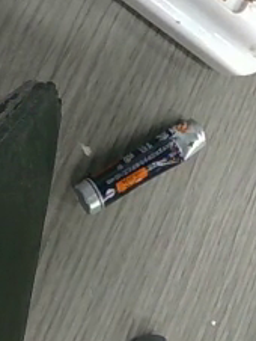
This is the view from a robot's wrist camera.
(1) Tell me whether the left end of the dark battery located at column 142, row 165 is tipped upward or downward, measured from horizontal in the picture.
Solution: Down.
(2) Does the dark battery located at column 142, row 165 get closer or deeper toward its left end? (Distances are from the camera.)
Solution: Closer.
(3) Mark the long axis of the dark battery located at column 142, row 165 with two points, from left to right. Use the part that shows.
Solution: column 80, row 202 and column 202, row 128
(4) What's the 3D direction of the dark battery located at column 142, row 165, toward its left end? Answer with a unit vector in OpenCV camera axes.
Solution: x=-0.82, y=0.47, z=-0.33
